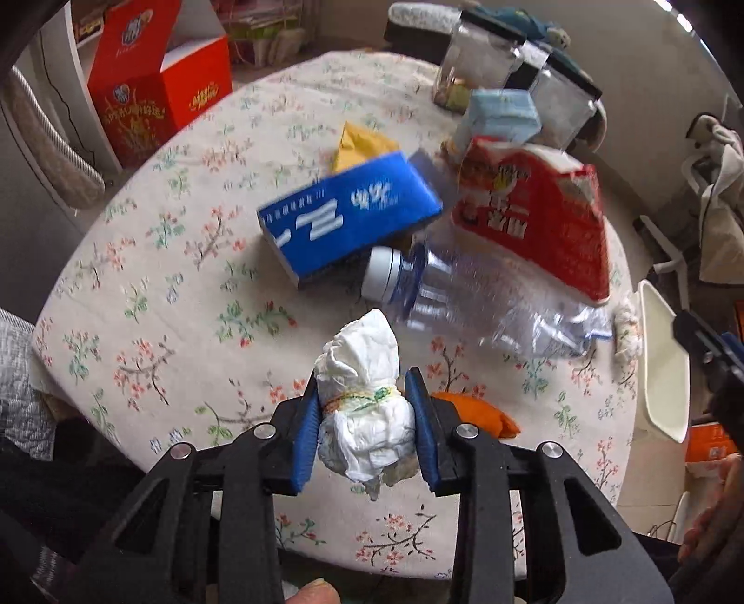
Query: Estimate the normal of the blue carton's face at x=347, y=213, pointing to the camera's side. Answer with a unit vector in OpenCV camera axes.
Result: x=0.10, y=-0.15, z=-0.98
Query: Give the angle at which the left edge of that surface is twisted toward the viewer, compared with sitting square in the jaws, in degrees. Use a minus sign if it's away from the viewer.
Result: 4
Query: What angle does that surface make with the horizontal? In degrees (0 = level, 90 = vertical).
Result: 14°
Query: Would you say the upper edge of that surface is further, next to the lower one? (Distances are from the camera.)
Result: Yes
